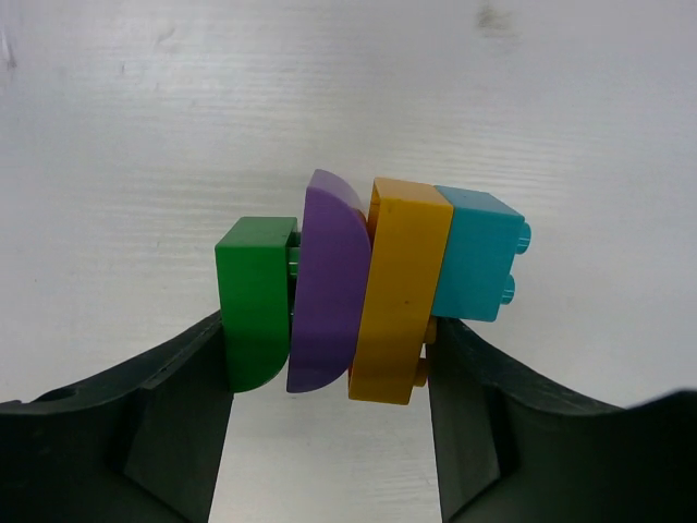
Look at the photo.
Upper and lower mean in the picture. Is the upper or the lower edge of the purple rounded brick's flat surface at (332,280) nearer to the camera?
the upper edge
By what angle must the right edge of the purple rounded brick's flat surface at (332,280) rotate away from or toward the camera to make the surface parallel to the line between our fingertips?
turn it 1 deg toward the camera
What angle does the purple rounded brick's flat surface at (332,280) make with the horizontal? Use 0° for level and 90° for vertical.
8 deg
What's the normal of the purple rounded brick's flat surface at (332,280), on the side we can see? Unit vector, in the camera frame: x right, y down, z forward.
[0.03, 0.31, -0.95]
